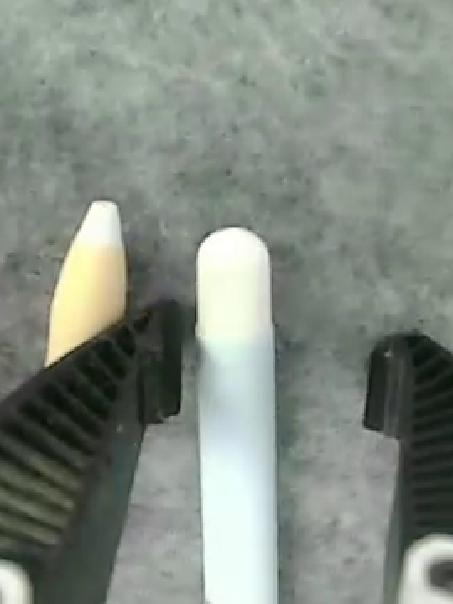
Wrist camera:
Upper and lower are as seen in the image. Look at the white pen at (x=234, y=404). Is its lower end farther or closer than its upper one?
Farther.

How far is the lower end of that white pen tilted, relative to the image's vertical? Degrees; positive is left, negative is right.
-1

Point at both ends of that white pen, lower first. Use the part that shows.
(x=237, y=603) and (x=232, y=228)

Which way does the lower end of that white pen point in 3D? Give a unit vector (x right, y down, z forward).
(0.02, 0.96, 0.28)

